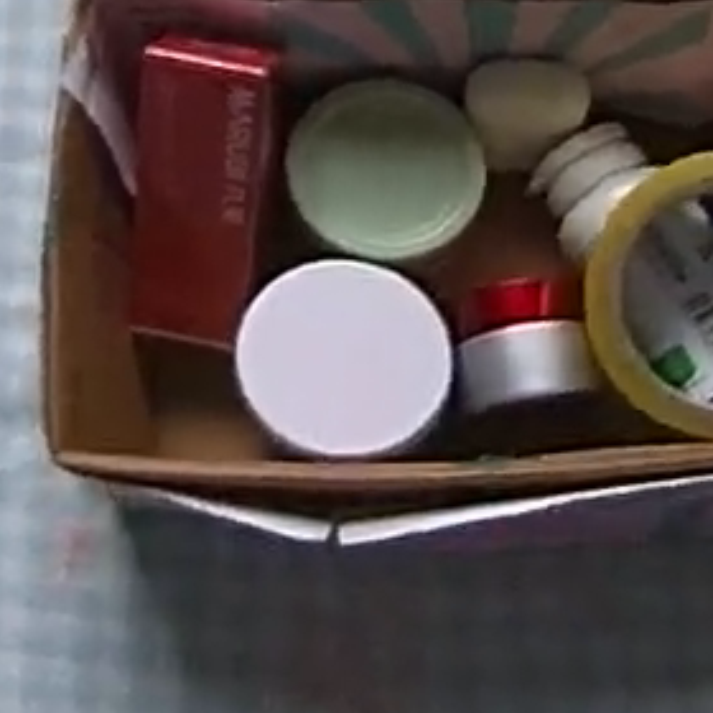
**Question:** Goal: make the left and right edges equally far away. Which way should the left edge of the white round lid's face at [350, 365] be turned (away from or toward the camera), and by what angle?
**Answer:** Turn it 2° toward the camera

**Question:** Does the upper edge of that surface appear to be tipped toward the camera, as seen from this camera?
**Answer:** No

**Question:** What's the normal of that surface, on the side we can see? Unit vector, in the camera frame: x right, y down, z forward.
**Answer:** [-0.03, -0.26, -0.97]

